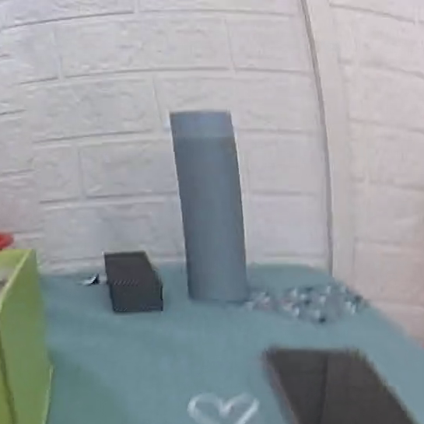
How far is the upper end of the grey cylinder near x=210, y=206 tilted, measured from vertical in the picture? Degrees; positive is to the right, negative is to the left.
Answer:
-5
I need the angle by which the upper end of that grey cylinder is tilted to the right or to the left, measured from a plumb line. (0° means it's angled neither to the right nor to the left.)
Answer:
0 deg.
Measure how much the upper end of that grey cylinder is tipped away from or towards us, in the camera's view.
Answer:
6 deg towards.
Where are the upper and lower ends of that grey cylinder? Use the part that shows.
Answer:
x=199, y=110 and x=216, y=303
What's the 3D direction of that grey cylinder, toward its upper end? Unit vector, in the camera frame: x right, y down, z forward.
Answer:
(-0.04, -0.99, -0.11)
